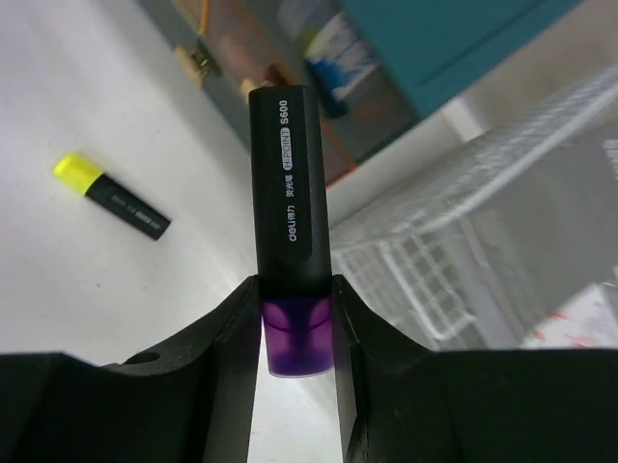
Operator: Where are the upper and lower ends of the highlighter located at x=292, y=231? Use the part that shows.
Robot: x=282, y=86 and x=302, y=376
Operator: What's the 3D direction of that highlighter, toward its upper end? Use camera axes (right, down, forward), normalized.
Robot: [-0.07, -1.00, -0.03]
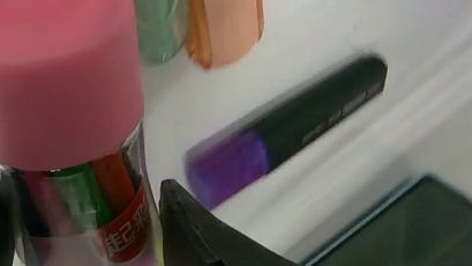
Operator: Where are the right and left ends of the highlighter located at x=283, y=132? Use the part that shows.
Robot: x=386, y=64 and x=192, y=191
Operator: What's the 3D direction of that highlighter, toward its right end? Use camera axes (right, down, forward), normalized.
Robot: [0.77, -0.51, 0.40]
